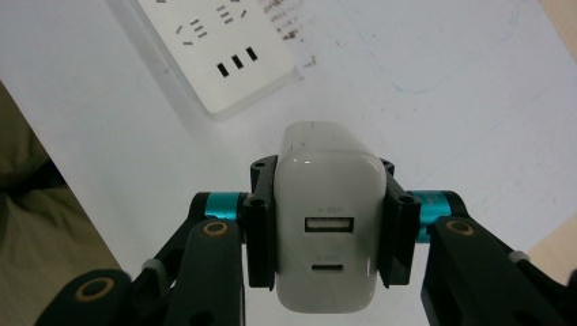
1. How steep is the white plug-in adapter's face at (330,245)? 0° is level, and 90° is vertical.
21 degrees
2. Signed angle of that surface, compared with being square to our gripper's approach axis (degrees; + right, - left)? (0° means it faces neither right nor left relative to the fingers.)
-1
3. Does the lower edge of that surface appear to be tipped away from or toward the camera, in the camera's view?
Away
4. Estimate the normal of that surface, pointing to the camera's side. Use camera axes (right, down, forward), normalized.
x=0.00, y=0.28, z=-0.96
